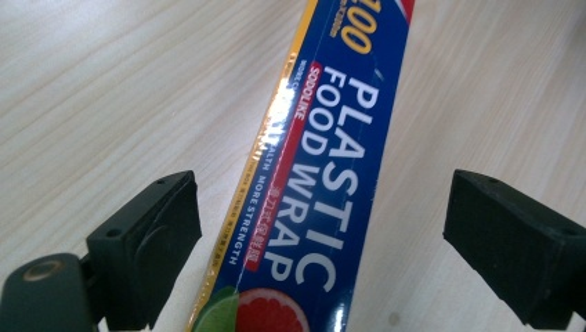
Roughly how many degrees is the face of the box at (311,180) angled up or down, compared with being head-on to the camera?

up by 14 degrees

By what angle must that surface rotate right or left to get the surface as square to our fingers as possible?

turn it left by 15 degrees

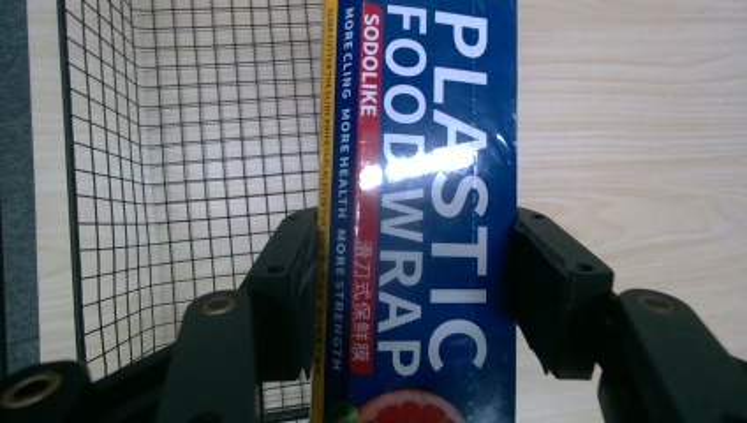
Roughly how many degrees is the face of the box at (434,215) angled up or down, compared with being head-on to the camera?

up by 6 degrees

